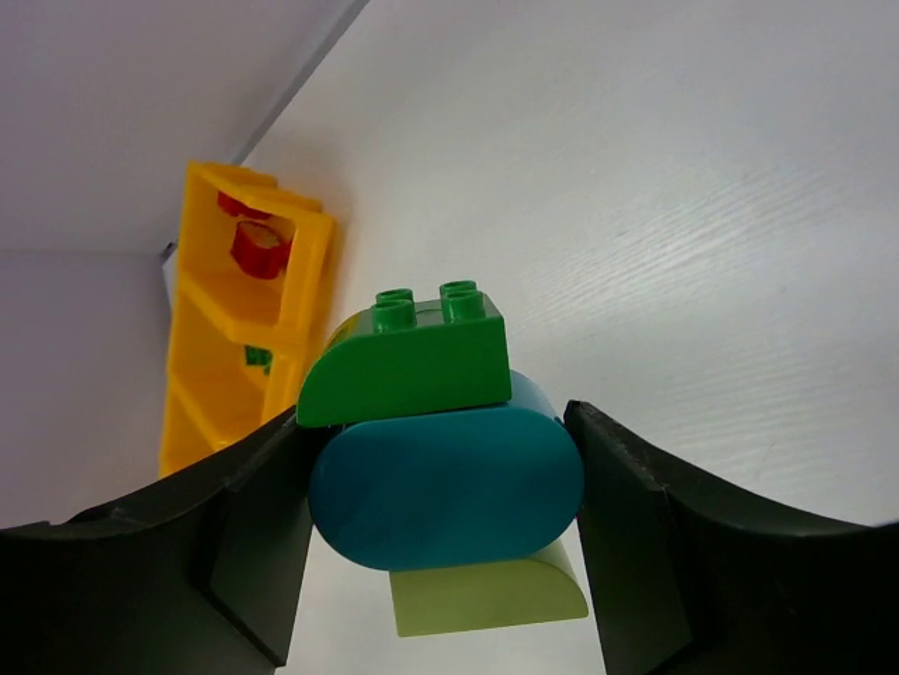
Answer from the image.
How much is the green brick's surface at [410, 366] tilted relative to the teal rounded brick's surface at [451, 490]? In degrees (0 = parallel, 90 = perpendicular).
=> 1 degree
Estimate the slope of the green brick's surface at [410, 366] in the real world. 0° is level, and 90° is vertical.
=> 47 degrees
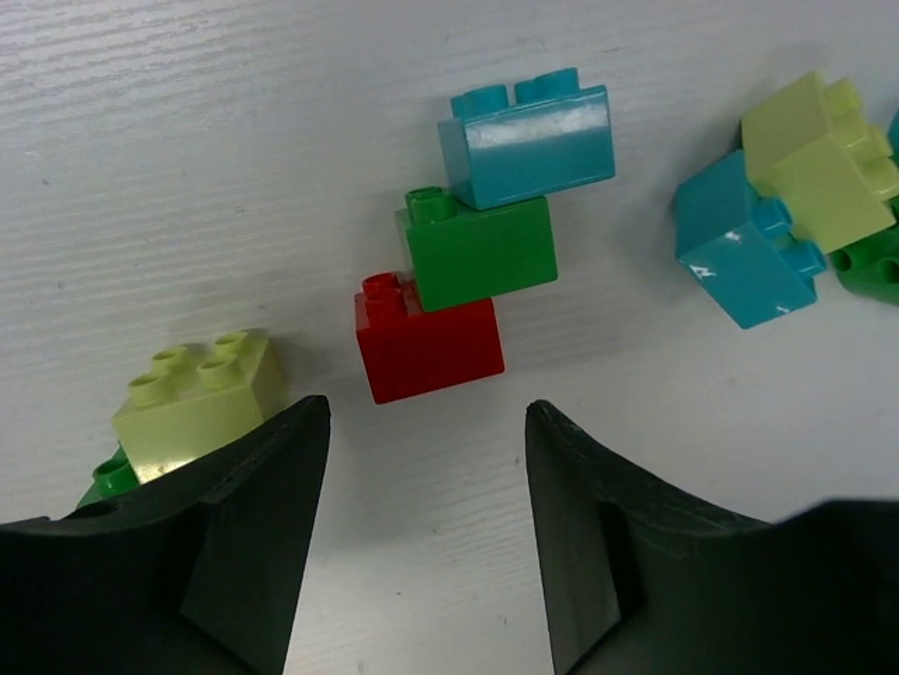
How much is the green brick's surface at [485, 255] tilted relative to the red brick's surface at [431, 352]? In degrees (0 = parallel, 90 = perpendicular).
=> 4 degrees
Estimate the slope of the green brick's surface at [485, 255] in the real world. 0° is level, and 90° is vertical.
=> 6 degrees
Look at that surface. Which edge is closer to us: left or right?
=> the left edge
